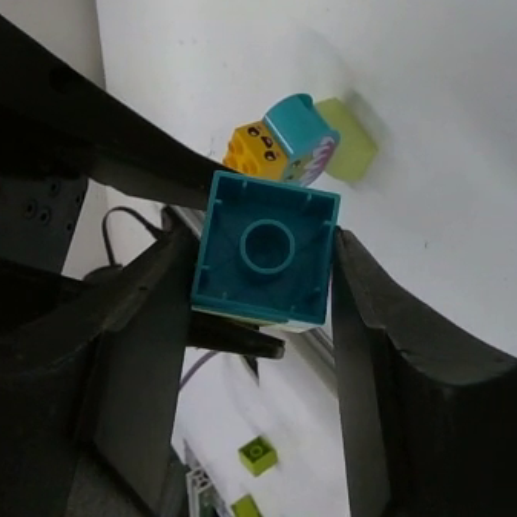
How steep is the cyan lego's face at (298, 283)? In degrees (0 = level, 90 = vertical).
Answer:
70 degrees
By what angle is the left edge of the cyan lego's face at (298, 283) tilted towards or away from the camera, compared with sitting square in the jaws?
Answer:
3 degrees towards
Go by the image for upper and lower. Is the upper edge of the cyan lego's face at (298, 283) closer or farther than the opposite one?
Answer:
farther
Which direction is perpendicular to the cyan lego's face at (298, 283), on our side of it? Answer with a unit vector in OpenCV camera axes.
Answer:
x=0.01, y=-0.19, z=-0.98
